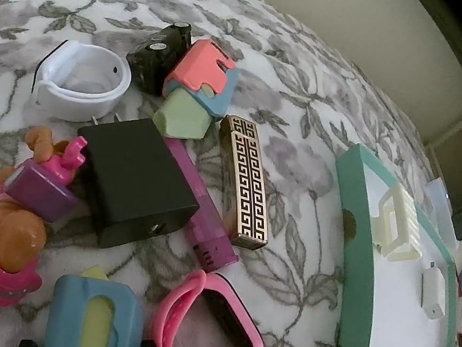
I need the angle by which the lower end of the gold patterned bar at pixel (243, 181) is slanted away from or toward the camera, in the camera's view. 32 degrees toward the camera
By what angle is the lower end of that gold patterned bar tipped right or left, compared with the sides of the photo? 5 degrees right
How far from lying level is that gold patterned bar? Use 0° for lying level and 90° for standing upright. 0 degrees
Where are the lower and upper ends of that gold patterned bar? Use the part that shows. (245, 249) and (234, 114)
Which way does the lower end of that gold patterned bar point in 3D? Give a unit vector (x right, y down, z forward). x=0.03, y=0.84, z=-0.53
